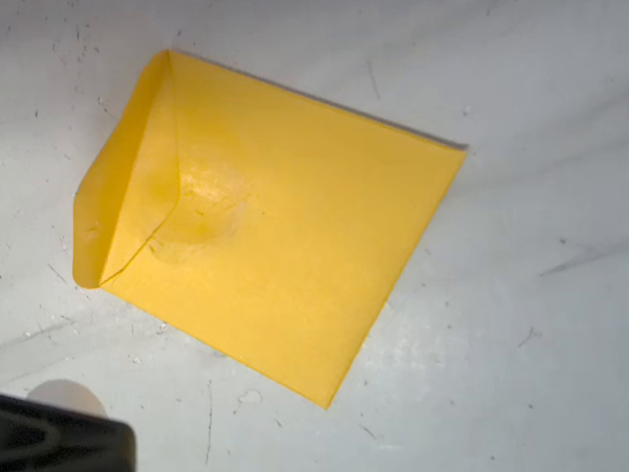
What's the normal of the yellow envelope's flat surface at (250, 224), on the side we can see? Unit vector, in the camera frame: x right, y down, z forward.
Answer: (-0.09, 0.30, -0.95)
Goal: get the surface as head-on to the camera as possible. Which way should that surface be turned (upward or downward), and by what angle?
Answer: turn it upward by 17°
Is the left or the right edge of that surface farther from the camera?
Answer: the left edge
